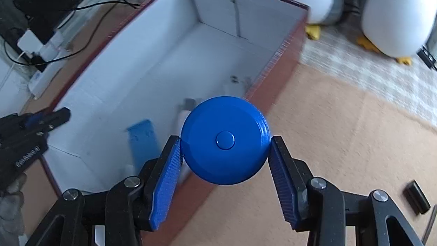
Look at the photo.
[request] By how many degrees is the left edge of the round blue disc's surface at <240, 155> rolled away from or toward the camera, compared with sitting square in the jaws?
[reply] away by 4 degrees
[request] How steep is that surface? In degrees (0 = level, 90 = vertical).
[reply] 18 degrees
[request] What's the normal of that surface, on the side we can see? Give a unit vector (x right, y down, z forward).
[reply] (-0.10, -0.05, -0.99)
